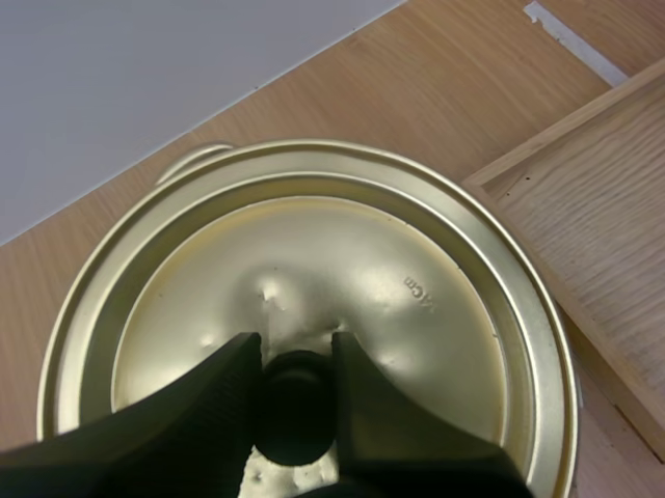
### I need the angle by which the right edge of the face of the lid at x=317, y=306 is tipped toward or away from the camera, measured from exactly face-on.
Toward the camera by 6 degrees

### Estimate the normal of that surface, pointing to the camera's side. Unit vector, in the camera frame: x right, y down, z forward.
(-0.07, -0.14, -0.99)

